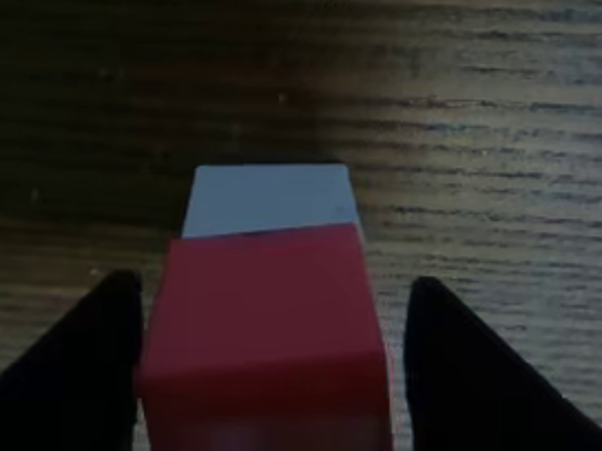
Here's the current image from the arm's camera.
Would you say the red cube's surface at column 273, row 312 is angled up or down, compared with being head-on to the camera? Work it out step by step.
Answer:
Normal (right, down, forward): [-0.03, -0.85, -0.53]
Result: Up
